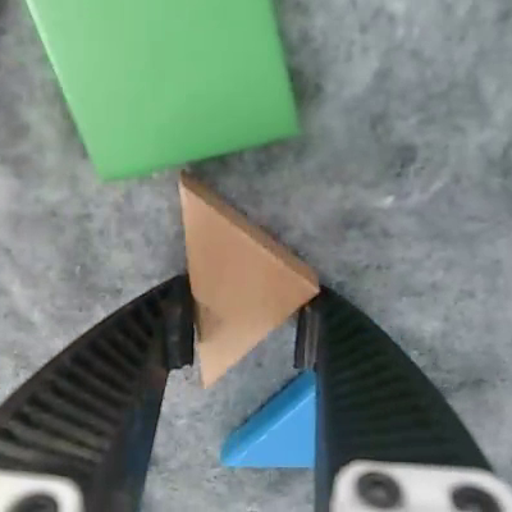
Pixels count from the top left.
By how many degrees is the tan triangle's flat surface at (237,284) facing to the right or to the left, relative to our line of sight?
7° left

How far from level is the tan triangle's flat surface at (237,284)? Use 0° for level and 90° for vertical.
3°

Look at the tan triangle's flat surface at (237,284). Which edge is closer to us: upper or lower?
upper

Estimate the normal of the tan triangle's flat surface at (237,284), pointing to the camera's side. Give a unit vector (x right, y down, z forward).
x=-0.07, y=0.49, z=-0.87

